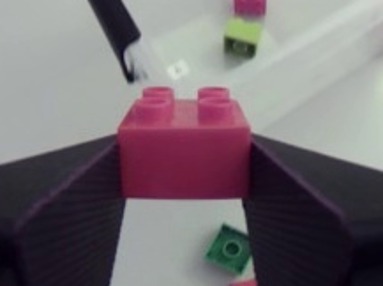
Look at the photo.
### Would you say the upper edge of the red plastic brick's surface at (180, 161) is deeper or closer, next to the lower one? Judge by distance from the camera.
Closer.

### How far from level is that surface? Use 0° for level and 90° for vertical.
39 deg.

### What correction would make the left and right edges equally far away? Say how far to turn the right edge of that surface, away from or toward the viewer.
0 deg.

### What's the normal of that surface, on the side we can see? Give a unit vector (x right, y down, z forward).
(0.03, 0.34, -0.94)

